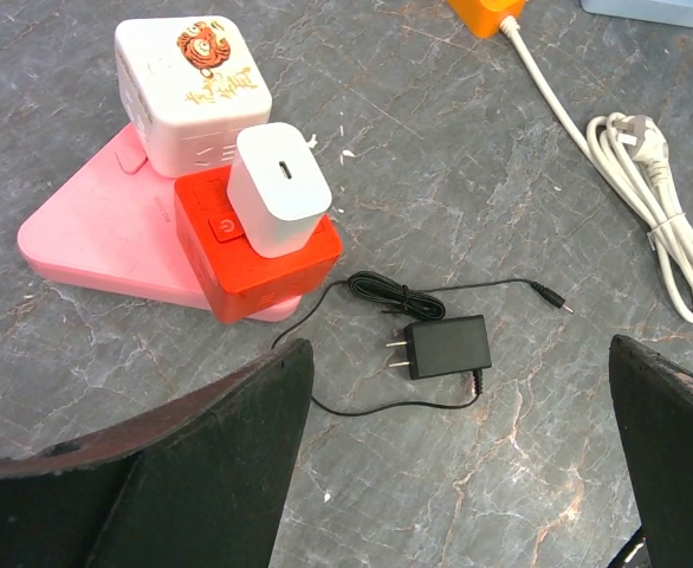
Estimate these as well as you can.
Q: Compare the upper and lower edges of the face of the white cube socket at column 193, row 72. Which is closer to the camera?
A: the lower edge
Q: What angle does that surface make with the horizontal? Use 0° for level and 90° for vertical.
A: 12 degrees
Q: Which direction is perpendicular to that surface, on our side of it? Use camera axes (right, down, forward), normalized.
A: (0.26, -0.28, -0.92)
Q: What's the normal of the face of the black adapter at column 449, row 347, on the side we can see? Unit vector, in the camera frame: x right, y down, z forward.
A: (0.08, -0.20, -0.98)
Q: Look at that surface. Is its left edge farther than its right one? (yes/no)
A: no
